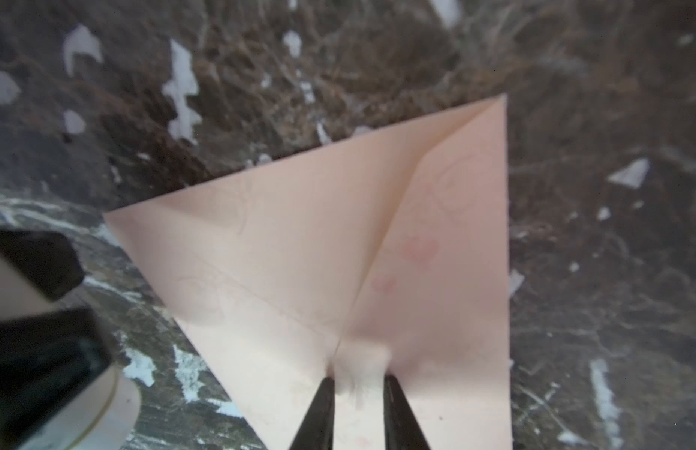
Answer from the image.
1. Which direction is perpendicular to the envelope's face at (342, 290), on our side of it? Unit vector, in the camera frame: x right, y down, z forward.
[-0.15, 0.44, -0.89]
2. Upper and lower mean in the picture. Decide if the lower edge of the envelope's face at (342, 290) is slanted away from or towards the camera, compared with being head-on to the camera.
away
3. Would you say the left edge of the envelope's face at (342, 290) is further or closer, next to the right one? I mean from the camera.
further
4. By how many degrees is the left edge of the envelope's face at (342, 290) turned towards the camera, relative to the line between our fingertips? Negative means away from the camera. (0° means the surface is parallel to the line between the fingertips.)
-7
